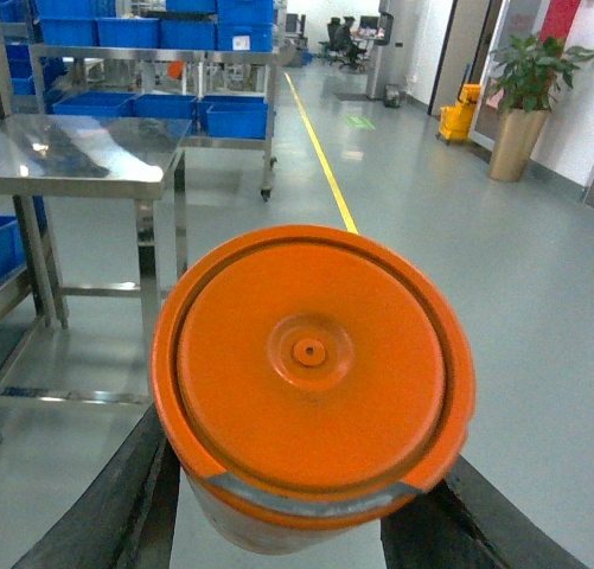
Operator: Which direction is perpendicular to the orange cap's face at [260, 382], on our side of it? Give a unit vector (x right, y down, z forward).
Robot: x=0.14, y=-0.31, z=-0.94
